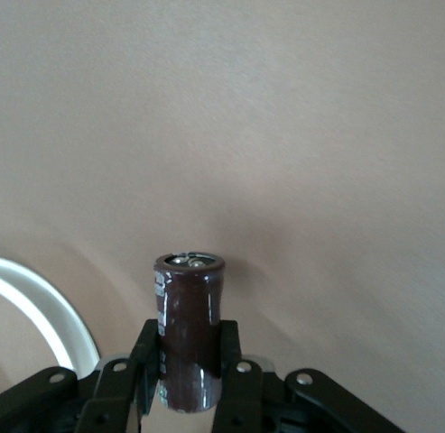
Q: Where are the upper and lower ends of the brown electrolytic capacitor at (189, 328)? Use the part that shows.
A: (189, 252) and (189, 412)
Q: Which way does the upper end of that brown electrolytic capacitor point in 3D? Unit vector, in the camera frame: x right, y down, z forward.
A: [0.02, -0.99, -0.13]
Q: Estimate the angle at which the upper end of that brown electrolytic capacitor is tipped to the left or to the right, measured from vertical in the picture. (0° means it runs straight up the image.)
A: 0°.
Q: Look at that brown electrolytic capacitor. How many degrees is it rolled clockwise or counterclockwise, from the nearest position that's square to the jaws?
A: CW by 2°.
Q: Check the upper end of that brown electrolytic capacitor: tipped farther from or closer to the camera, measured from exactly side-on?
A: Closer.
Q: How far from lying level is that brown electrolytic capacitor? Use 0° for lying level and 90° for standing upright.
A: 0°.
